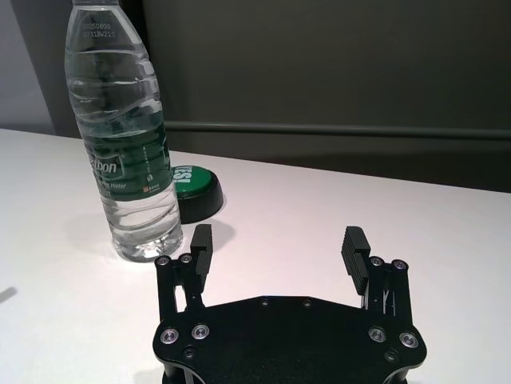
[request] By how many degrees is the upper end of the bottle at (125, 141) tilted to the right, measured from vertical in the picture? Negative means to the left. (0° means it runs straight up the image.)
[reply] -13
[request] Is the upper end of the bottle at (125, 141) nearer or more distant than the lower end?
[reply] Nearer
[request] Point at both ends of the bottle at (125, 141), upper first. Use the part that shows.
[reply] (91, 0) and (153, 259)
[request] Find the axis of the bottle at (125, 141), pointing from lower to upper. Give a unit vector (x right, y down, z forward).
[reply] (-0.03, -0.88, -0.48)
